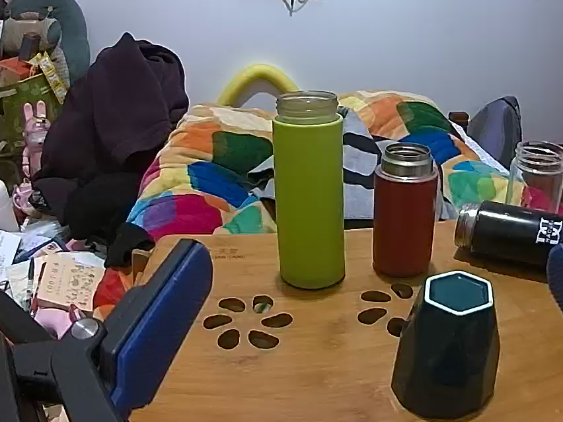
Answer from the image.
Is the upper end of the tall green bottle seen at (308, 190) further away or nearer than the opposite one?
Nearer

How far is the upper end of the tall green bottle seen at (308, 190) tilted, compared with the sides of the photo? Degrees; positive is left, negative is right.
0

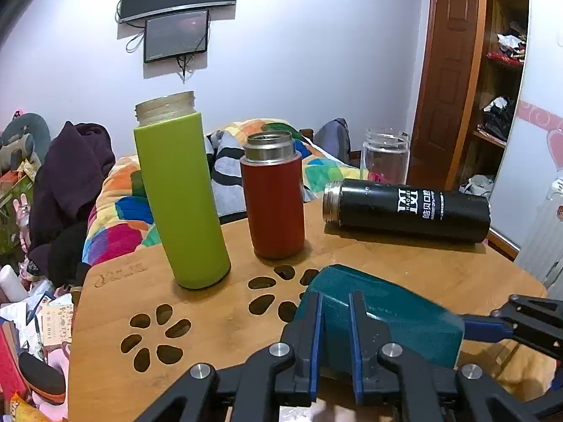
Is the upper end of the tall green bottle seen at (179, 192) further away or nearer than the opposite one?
Nearer

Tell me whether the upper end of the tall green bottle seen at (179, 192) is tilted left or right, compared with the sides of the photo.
Left

